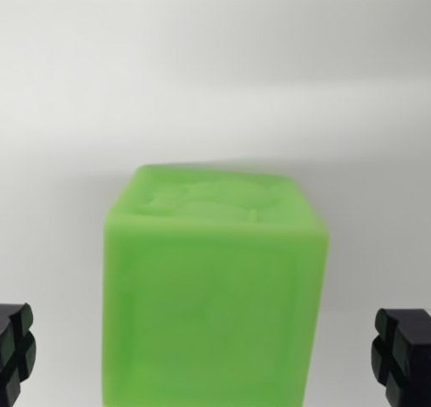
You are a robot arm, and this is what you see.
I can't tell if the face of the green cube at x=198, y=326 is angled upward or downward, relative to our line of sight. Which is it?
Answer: down
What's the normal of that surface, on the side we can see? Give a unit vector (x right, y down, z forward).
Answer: (0.00, 0.30, -0.95)
